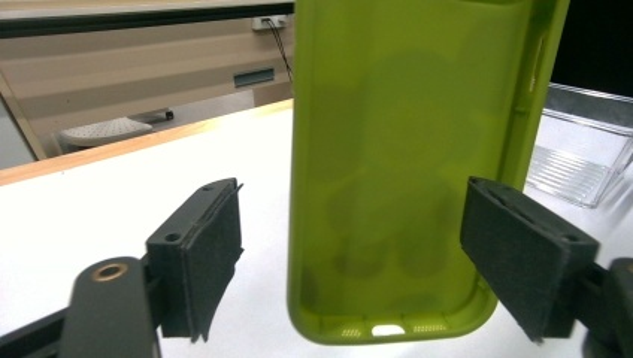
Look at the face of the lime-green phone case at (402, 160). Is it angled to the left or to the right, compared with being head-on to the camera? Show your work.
Normal (right, down, forward): (0.12, 0.24, -0.96)
Result: to the right

